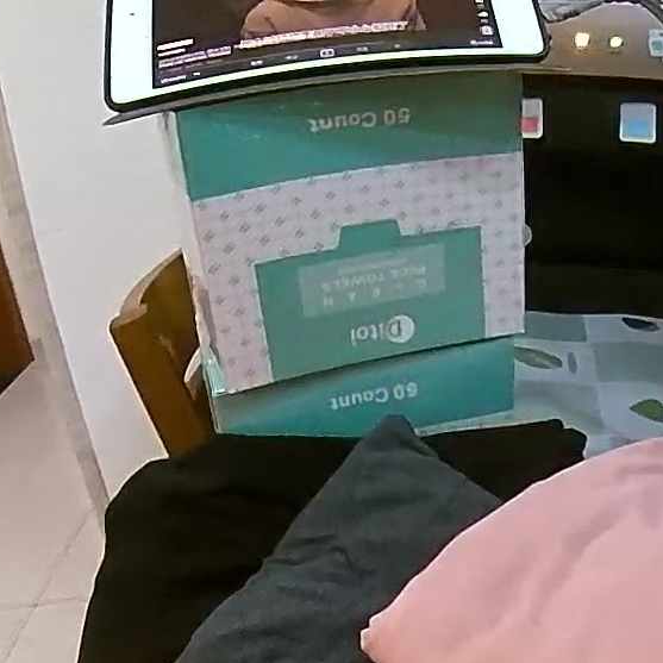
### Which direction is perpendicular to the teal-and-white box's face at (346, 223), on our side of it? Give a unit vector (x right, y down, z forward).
[0.26, 0.29, -0.92]

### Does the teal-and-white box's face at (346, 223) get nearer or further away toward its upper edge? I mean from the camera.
nearer

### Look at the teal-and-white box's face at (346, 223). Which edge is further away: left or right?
right

